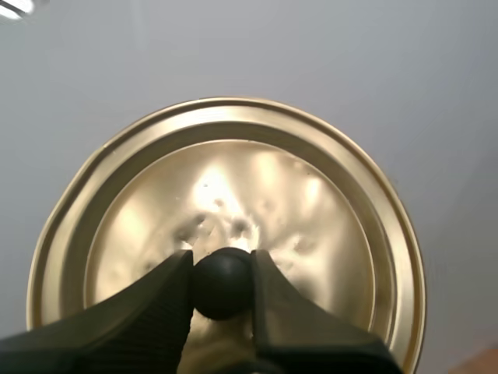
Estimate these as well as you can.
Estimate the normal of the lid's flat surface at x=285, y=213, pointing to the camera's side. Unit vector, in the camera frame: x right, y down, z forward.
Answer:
(-0.04, -0.14, -0.99)
